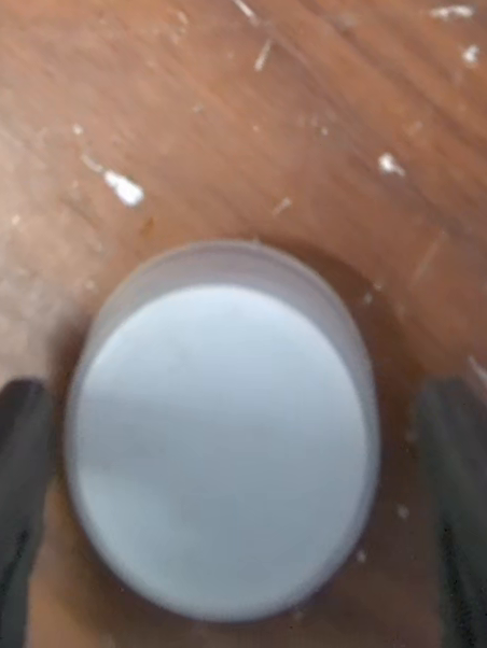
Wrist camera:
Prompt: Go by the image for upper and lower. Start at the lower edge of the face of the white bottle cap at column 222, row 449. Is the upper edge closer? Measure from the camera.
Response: yes

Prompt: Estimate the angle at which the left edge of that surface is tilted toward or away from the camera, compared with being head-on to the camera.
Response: away from the camera by 1°

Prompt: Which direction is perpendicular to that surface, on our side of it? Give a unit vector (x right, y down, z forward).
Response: x=0.01, y=0.31, z=-0.95

